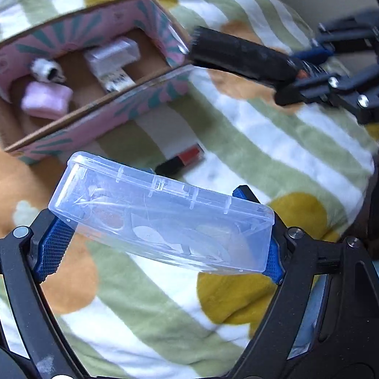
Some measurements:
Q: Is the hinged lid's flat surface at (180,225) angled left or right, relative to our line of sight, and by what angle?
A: 3° right
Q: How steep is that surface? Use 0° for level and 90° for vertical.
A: 11°
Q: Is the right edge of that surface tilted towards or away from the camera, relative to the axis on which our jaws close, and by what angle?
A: 3° towards the camera
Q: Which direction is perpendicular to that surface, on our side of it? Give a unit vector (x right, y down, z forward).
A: [0.10, -0.09, -0.99]
